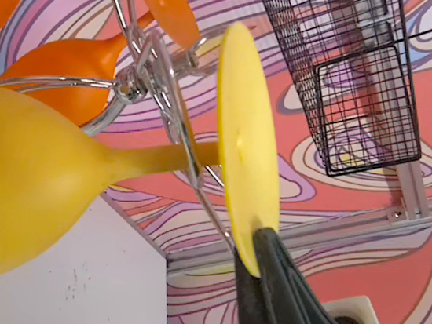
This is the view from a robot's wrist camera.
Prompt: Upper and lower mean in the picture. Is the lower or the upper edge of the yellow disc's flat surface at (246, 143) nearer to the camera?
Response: The lower edge.

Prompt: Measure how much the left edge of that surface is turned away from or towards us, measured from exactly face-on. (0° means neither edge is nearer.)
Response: 72 degrees towards us.

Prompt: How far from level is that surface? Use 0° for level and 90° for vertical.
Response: 12 degrees.

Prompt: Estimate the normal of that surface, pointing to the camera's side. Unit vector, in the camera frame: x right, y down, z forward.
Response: x=0.93, y=-0.08, z=-0.36

